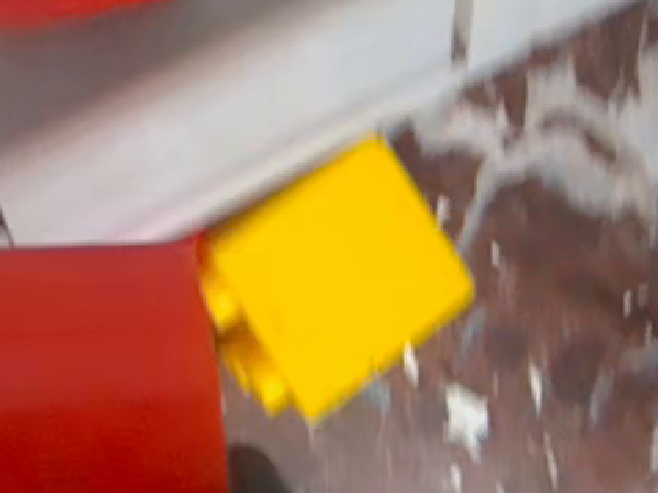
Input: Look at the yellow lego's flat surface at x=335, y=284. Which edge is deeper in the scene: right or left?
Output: the right edge
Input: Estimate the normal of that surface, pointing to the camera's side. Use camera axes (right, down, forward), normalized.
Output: (0.33, 0.08, -0.94)
